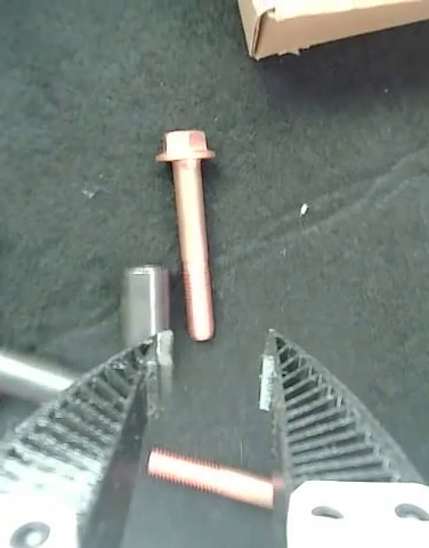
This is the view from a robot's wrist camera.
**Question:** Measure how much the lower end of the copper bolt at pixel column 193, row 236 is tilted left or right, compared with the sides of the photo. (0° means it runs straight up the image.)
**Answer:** Right by 5°

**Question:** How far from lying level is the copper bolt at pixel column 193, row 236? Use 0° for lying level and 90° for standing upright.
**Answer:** 5°

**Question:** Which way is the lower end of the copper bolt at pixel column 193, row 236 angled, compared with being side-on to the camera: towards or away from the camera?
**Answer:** Away from the camera

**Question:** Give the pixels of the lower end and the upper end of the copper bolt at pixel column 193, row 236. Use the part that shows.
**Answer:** column 202, row 340 and column 184, row 130

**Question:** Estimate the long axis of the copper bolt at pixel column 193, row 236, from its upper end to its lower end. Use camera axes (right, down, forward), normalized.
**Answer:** (0.08, 0.97, 0.21)

